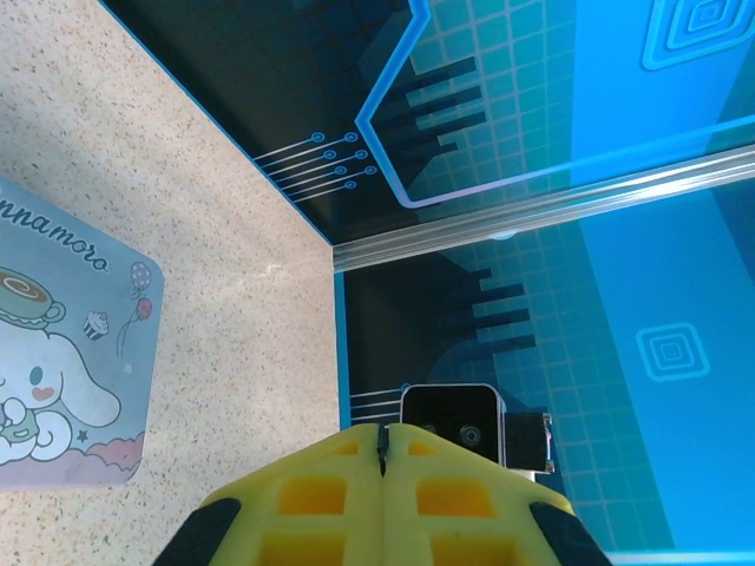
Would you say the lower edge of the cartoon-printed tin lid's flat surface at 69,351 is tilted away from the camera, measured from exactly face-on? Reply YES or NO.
NO
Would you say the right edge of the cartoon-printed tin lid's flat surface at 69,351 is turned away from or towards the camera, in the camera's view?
Away
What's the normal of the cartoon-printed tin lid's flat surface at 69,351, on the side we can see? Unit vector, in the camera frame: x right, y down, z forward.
[0.94, -0.19, -0.28]
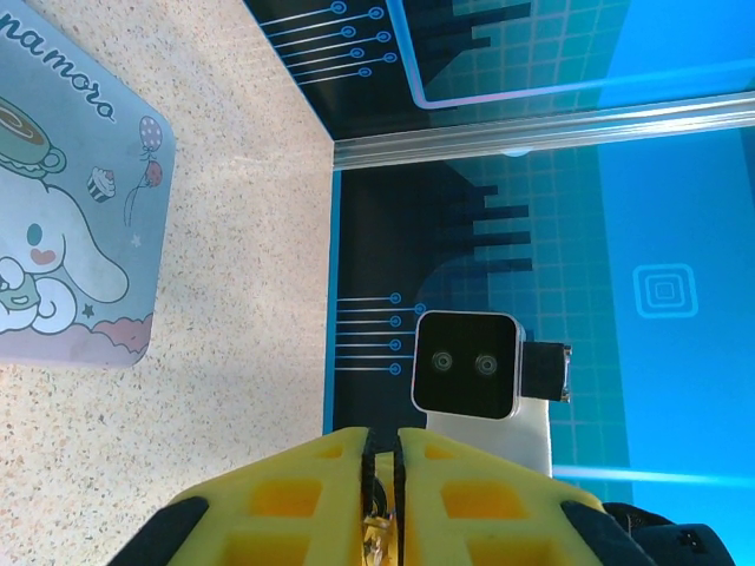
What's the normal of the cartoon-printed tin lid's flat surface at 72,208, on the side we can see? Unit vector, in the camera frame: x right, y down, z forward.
[0.97, -0.02, -0.25]
